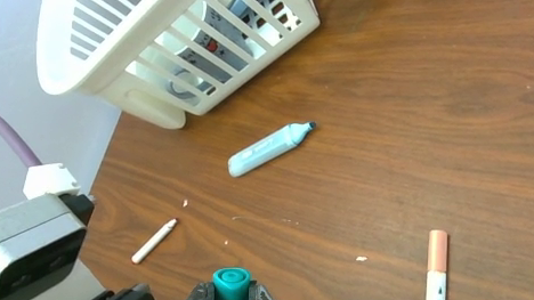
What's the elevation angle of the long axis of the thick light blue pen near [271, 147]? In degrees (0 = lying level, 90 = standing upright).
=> 0°
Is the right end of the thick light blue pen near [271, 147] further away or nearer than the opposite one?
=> nearer
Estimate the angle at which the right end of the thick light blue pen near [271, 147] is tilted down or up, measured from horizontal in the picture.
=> up by 28°
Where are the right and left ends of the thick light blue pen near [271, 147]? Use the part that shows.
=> [315, 123] and [228, 170]
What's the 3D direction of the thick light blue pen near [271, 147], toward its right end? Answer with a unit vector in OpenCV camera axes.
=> (0.80, -0.42, -0.43)
